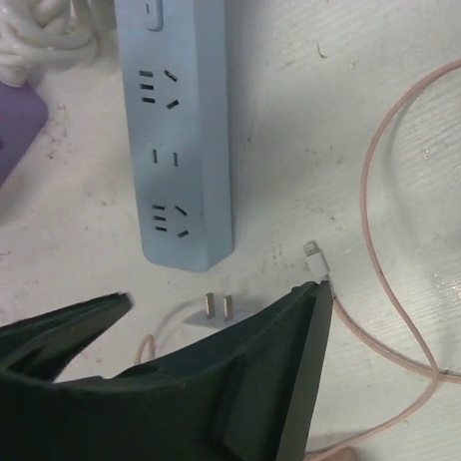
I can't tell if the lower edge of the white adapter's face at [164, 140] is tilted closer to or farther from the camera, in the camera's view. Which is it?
Farther from the camera
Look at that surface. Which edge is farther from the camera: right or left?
The left edge
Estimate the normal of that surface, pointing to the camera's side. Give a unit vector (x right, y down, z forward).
x=-0.55, y=0.30, z=-0.78
